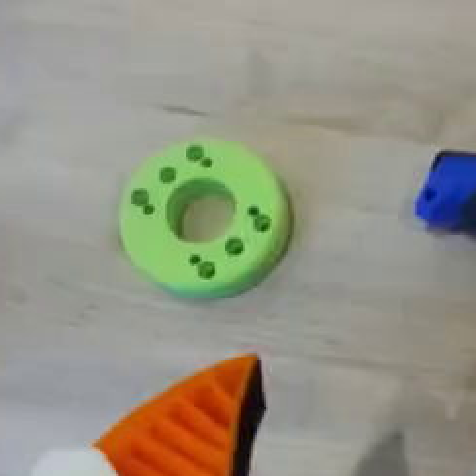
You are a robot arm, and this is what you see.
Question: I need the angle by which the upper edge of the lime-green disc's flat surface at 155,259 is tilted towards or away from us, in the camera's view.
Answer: away by 4°

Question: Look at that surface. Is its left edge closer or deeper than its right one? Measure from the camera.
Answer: deeper

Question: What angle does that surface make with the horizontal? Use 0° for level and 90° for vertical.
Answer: 5°

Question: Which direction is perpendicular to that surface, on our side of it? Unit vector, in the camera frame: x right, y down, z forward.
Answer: x=-0.11, y=-0.10, z=-0.99

